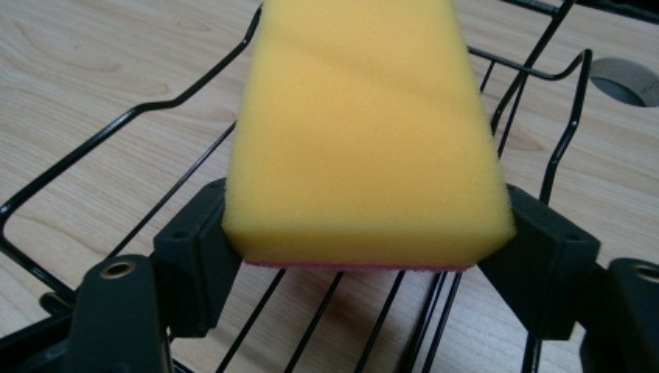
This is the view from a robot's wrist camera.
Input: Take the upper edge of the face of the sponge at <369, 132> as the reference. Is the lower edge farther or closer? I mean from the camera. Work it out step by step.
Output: Normal (right, down, forward): (0.01, -0.45, -0.89)
Result: Closer
